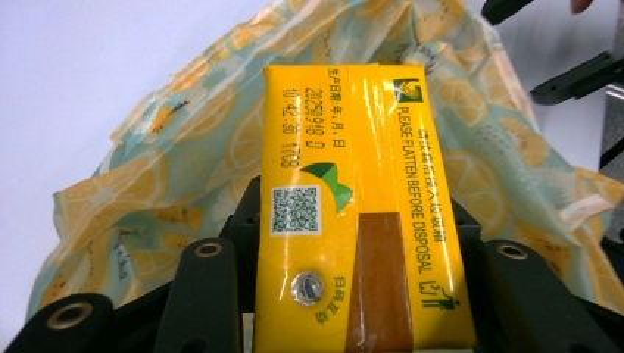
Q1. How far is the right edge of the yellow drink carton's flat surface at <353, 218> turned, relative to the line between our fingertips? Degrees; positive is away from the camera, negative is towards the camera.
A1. 2

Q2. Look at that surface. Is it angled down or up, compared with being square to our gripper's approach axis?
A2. Up

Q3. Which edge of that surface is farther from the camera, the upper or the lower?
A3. Upper

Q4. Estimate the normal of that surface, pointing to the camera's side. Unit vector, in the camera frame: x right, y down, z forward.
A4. [0.03, -0.37, -0.93]

